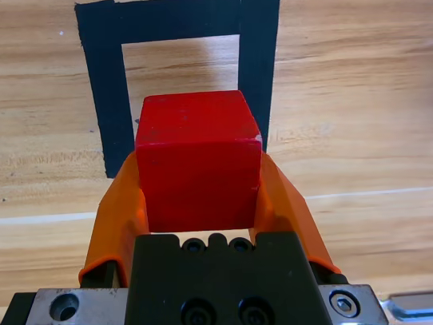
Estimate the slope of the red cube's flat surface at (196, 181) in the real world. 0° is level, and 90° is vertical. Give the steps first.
Normal (right, down, forward): x=0.11, y=0.54, z=-0.84
Up: x=0.15, y=0.51, z=-0.85
Result: 3°
